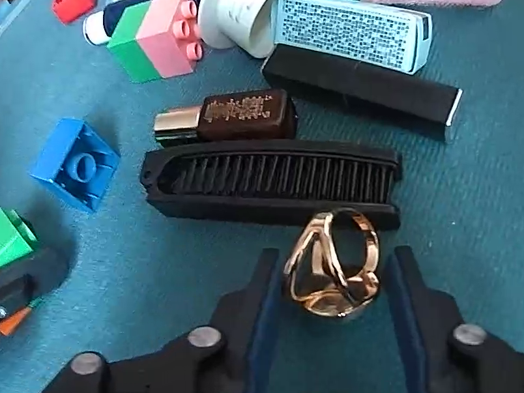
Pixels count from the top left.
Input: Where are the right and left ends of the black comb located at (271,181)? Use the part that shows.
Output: (401,175) and (141,186)
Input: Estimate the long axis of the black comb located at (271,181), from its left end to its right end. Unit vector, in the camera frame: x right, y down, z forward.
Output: [0.93, -0.03, -0.36]
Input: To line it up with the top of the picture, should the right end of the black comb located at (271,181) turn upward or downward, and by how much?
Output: Turn it down by 2 degrees.
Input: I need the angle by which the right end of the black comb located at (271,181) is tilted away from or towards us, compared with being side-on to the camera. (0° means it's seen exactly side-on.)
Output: Towards by 22 degrees.
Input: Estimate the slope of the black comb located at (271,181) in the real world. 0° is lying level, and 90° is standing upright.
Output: 1 degree.
